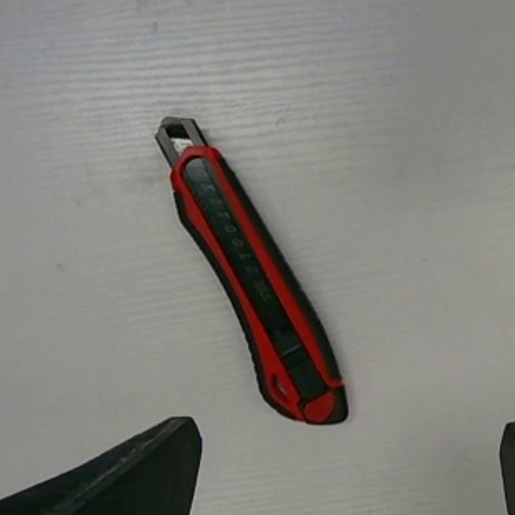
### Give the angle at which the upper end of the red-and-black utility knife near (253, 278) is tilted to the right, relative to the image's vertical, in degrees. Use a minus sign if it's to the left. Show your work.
Ends: upper (172, 116); lower (328, 428)
Result: -27

